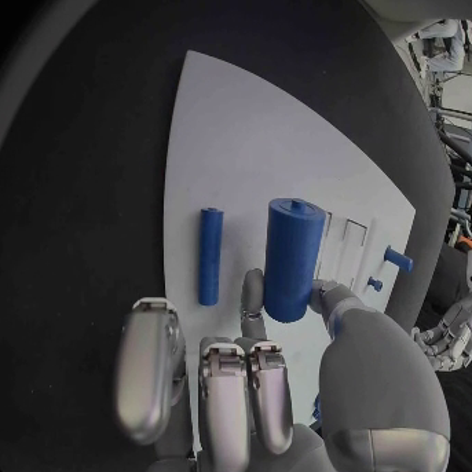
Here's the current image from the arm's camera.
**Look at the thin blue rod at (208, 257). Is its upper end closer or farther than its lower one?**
Closer

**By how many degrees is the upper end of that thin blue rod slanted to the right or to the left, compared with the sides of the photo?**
2° right

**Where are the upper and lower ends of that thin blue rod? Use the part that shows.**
(211, 208) and (208, 306)

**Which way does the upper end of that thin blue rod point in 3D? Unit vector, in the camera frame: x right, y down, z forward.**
(0.09, -0.99, -0.13)

